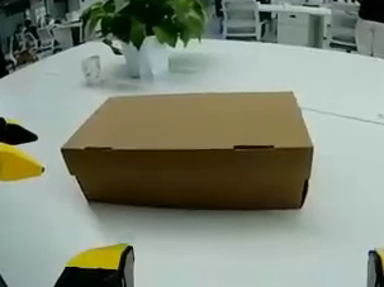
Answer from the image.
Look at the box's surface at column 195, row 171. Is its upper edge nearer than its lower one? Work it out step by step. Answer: Normal (right, down, forward): [-0.18, 0.55, -0.81]
Result: yes
